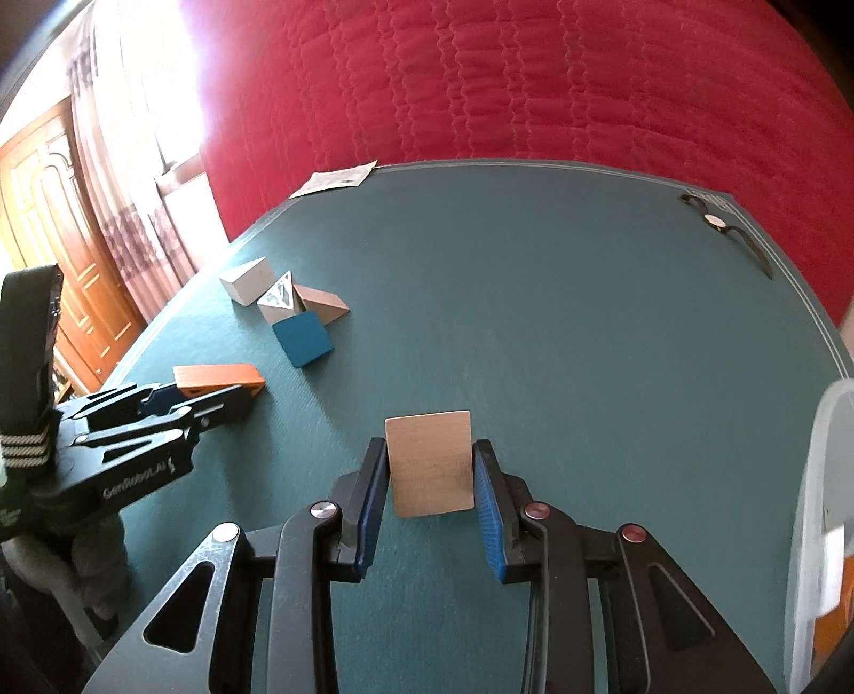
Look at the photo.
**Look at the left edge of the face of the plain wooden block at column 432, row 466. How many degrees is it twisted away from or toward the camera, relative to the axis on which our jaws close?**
toward by 4°

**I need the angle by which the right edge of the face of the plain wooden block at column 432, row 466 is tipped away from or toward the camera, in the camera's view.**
away by 5°

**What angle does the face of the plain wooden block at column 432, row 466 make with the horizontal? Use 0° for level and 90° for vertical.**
46°

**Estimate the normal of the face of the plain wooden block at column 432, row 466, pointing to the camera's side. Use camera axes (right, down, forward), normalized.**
[0.07, 0.00, -1.00]

